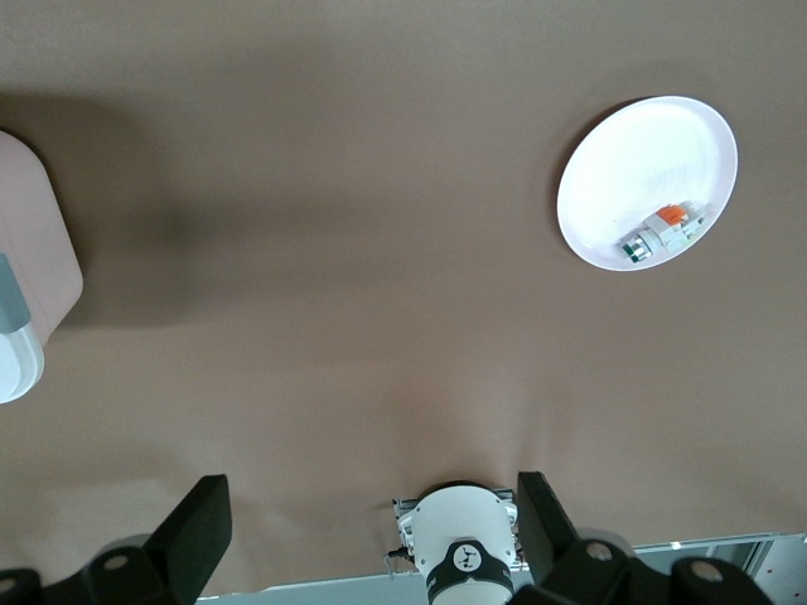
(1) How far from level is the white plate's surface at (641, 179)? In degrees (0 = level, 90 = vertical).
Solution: 1°
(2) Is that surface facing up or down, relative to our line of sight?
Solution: down
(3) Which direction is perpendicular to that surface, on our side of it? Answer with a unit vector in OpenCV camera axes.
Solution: x=0.06, y=0.52, z=-0.85
